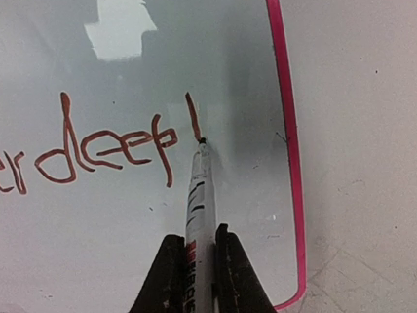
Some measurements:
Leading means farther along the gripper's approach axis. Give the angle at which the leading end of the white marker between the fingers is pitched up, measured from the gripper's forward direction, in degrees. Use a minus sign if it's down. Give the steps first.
Ends: upper column 203, row 138; lower column 199, row 312
Axis, lower to upper (right, down, forward): [-0.01, -0.37, 0.93]
Fingers: [-0.03, -0.64, 0.77]
Result: -18
